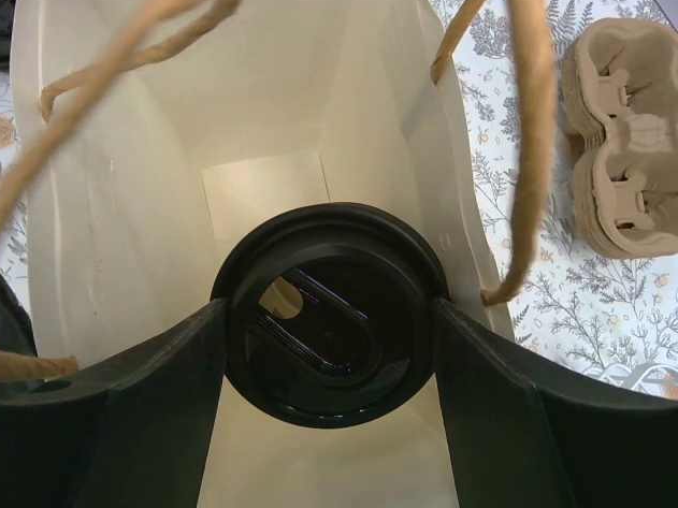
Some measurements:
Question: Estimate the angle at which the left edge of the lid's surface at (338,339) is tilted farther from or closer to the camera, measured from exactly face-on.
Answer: 0°

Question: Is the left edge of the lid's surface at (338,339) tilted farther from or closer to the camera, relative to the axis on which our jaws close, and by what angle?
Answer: 0°

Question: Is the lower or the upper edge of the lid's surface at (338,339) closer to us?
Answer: the upper edge

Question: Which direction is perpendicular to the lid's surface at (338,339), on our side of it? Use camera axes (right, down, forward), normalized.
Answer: [0.00, 0.21, -0.98]

